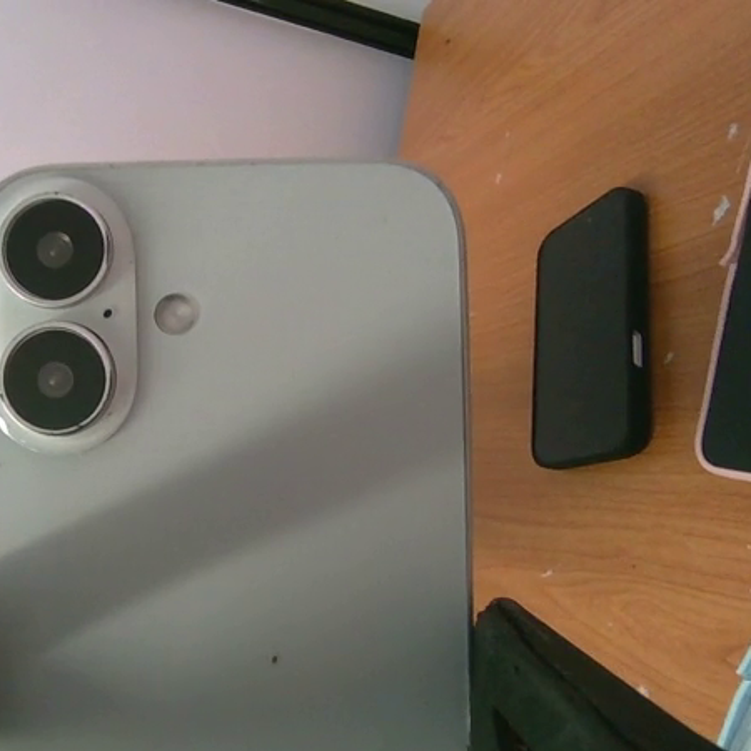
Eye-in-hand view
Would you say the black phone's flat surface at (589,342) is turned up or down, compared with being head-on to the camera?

Up

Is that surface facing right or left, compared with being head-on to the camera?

Left

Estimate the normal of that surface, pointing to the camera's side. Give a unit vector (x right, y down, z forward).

(-0.90, -0.20, -0.38)

